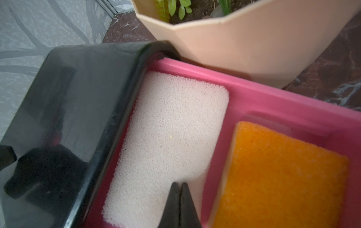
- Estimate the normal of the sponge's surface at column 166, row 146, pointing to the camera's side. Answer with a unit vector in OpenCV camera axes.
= x=-0.06, y=-0.23, z=-0.97
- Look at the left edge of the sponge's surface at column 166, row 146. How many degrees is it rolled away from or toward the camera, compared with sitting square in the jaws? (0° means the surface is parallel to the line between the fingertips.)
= Away by 4 degrees.
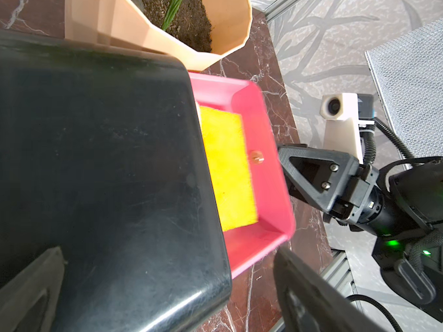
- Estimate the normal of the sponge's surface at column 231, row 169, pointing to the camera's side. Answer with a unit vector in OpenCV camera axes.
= x=0.72, y=-0.10, z=-0.69
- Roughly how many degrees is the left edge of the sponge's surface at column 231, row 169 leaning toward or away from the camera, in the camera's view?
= Toward by 49 degrees.
